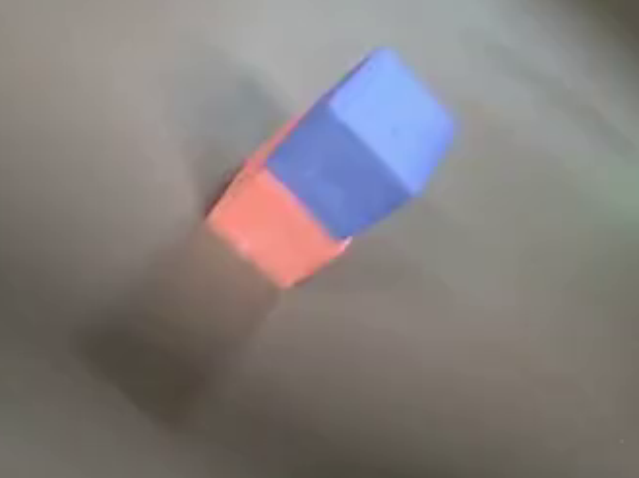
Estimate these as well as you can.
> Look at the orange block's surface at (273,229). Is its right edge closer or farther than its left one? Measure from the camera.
Closer
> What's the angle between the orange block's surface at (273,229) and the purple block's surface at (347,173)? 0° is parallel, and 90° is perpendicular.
4°
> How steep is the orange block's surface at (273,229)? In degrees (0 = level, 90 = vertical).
86°
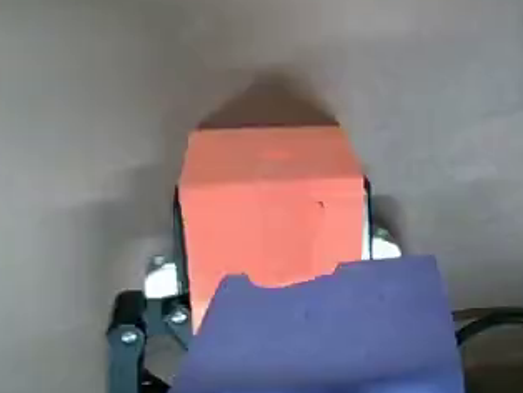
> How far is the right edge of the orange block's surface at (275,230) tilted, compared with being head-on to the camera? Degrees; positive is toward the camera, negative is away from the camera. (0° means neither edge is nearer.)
-1
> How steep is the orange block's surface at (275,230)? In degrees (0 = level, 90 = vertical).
9°
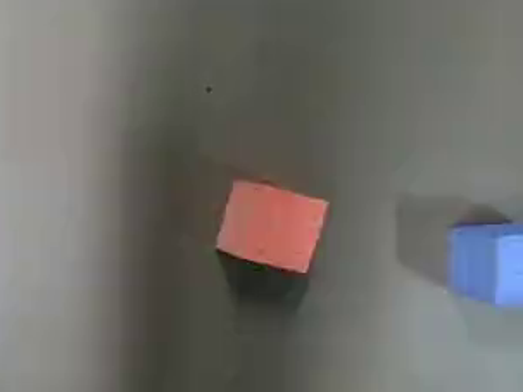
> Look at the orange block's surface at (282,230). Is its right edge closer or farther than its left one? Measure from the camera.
Farther
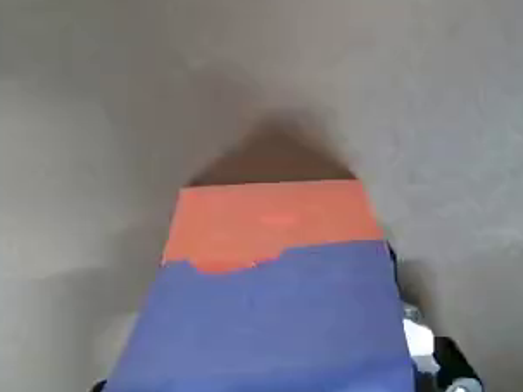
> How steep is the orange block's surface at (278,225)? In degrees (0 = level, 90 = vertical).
90°
